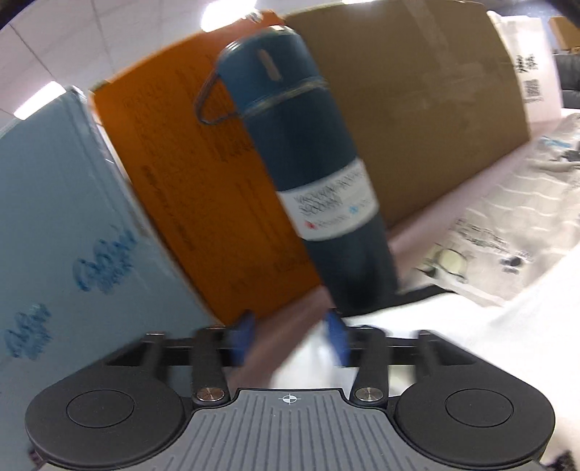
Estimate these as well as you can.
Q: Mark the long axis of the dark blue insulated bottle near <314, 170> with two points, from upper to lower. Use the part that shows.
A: <247, 35> and <371, 313>
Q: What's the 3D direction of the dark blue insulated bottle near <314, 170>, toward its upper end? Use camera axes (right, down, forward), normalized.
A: x=-0.42, y=-0.84, z=-0.35
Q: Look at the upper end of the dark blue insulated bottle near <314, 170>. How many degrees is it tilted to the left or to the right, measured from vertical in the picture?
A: Left by 24°
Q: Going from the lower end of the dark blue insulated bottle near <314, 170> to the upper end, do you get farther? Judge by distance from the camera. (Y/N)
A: N
